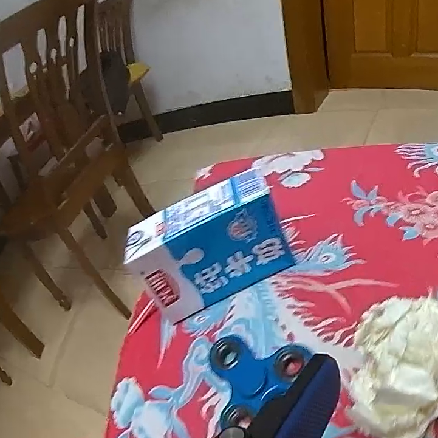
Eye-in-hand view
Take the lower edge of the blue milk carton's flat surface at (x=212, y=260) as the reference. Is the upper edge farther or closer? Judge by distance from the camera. closer
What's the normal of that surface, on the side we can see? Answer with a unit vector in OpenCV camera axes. x=0.11, y=0.52, z=-0.85
